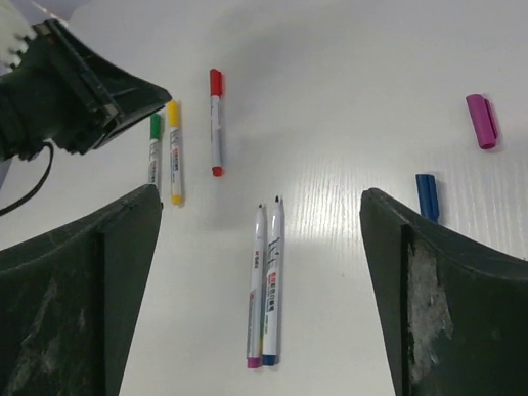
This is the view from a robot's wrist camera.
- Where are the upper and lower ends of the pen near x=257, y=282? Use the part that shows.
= x=261, y=205 and x=252, y=368
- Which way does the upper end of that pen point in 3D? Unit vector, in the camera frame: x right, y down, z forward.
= [0.05, -0.94, 0.35]
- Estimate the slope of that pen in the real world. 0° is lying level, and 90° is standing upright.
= 1°
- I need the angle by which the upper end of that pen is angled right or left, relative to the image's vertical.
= 3° right
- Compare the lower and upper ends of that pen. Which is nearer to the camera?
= lower
